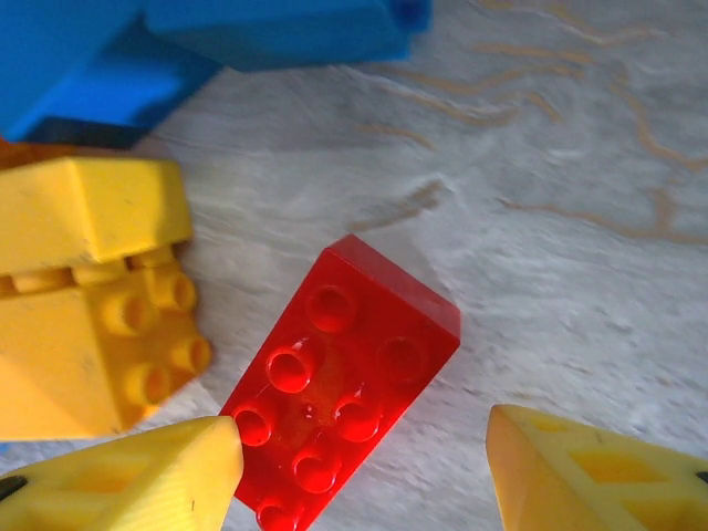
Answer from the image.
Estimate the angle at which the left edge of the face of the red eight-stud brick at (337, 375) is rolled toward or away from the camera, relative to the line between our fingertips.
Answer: 12 deg away from the camera
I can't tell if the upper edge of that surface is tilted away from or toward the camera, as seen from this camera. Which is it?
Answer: Toward the camera
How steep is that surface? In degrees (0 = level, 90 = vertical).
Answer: 2 deg
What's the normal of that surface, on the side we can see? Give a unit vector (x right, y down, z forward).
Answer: (-0.21, 0.23, -0.95)
